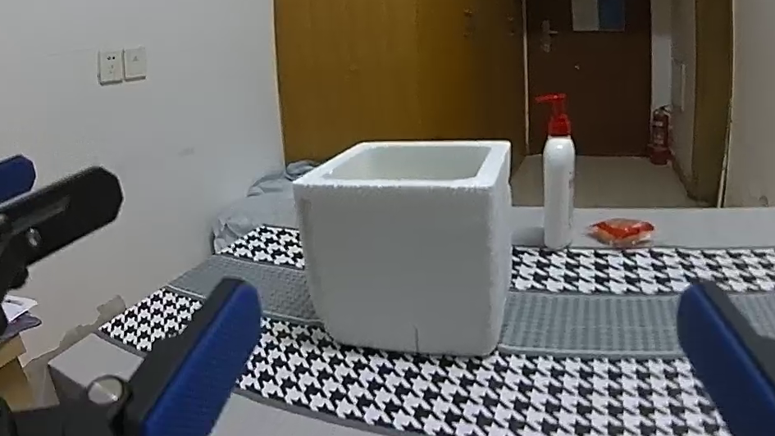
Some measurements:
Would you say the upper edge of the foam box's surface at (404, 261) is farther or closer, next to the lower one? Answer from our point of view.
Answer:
Closer
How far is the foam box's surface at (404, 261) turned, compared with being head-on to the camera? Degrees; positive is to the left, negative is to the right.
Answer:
16
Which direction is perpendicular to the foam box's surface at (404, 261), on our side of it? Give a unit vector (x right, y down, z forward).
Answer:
[-0.29, 0.34, -0.90]
